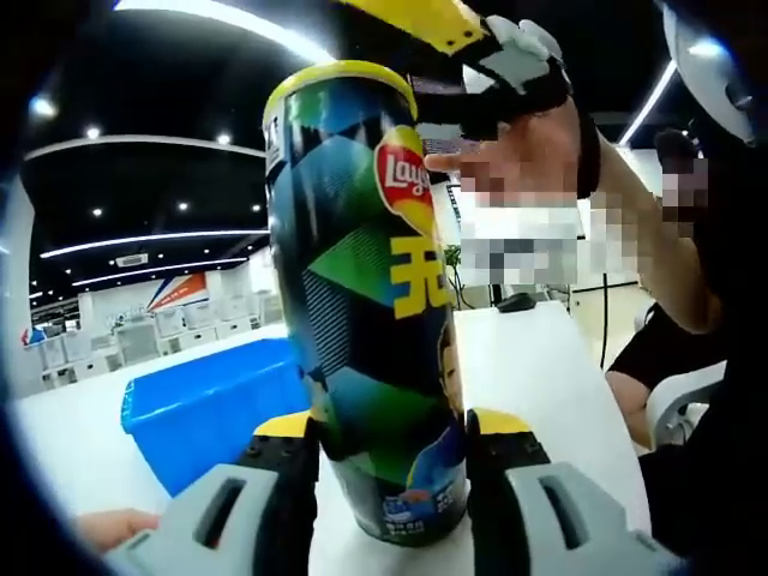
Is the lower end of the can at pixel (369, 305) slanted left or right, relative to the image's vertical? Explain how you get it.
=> Ends: lower (425, 544); upper (331, 62)
Result: Right.
